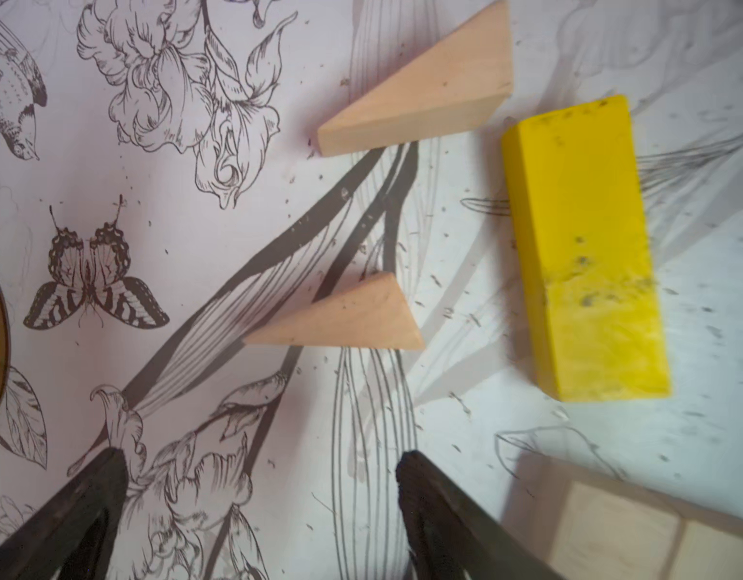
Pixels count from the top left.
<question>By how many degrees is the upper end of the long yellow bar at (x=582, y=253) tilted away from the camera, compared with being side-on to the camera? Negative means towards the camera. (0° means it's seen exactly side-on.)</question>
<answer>-2</answer>
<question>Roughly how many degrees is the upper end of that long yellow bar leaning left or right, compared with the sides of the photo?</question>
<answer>9° left.</answer>
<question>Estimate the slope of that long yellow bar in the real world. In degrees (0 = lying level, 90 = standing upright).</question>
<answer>0°.</answer>
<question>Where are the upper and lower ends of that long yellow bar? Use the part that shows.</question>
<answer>(x=560, y=106) and (x=605, y=405)</answer>
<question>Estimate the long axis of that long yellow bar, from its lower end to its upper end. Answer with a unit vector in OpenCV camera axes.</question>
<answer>x=-0.14, y=-0.99, z=-0.05</answer>
